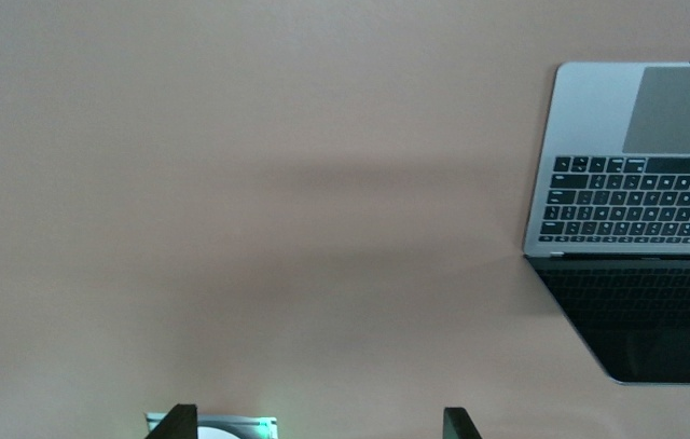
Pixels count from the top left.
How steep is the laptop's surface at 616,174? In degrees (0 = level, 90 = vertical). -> 0°
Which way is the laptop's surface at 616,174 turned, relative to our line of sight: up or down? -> down
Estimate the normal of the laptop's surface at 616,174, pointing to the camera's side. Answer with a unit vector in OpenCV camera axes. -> x=-0.01, y=0.35, z=-0.94
